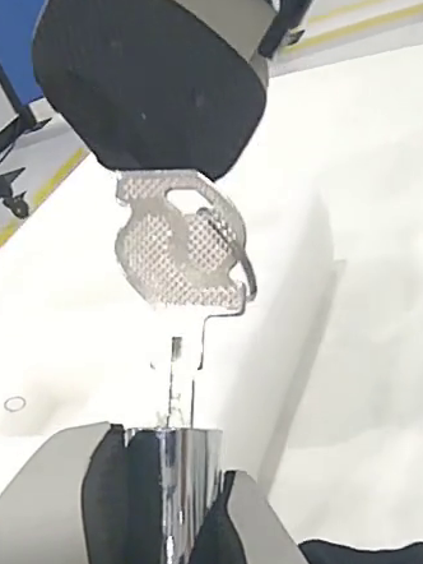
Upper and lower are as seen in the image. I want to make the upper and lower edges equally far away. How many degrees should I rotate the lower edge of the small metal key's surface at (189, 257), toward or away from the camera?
Turn it away from the camera by 5°.

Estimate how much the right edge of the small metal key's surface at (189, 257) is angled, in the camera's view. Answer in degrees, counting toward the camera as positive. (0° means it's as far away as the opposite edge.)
6

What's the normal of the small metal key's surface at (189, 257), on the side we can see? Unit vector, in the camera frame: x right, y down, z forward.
[-0.06, -0.05, -1.00]

